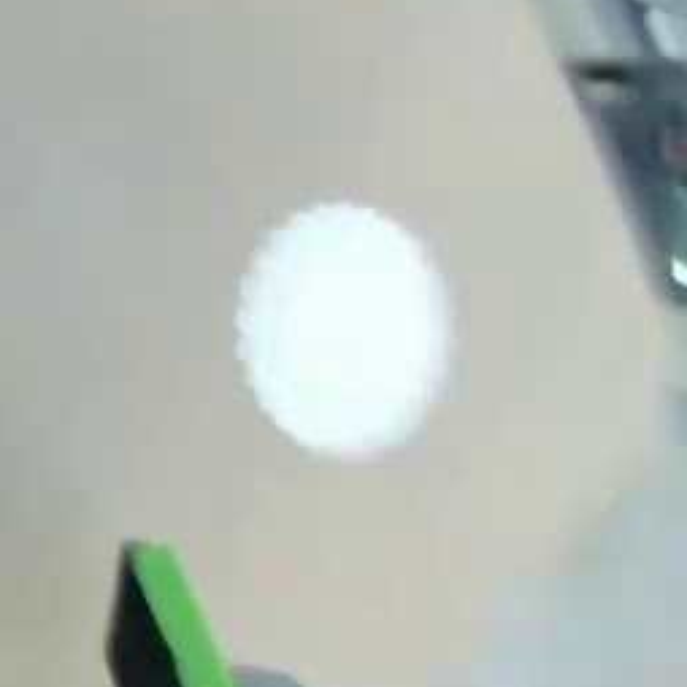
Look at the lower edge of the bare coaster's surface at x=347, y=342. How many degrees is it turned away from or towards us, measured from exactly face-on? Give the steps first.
Normal (right, down, forward): [0.56, 0.08, -0.83]
Result: 5° away
